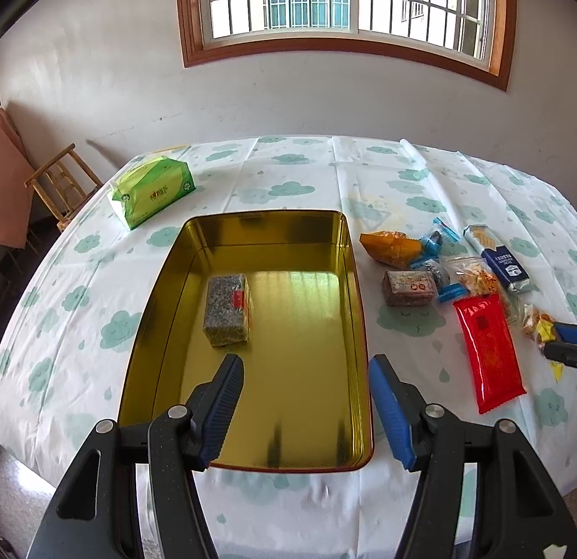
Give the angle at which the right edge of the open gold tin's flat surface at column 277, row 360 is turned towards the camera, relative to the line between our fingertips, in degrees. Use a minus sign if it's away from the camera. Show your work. Normal (right, down, forward): (-0.06, -0.64, -0.77)
Line between the fingertips: (1.00, 0.01, -0.05)
Result: 1
